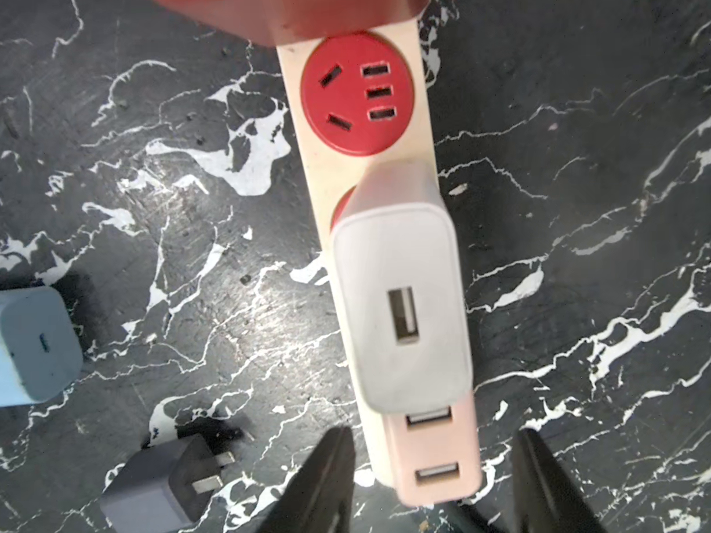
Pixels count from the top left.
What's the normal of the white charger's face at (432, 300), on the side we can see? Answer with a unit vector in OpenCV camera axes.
[-0.15, 0.38, -0.91]

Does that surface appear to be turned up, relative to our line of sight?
no

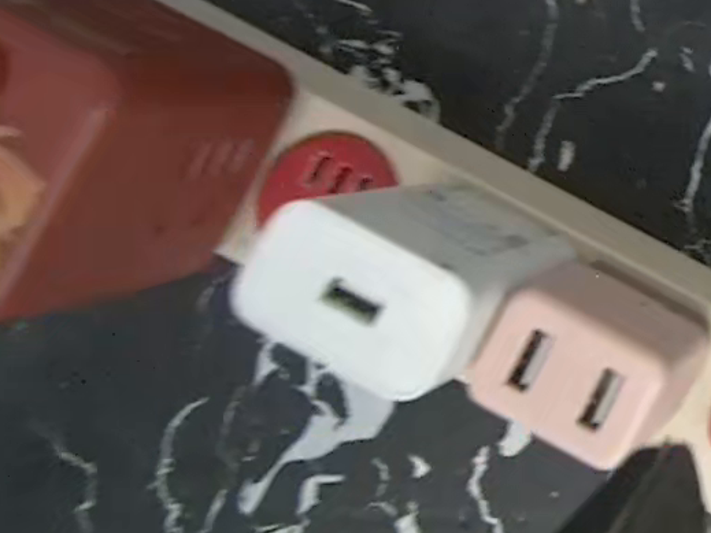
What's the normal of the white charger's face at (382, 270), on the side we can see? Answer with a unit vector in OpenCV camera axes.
[-0.52, 0.13, -0.85]

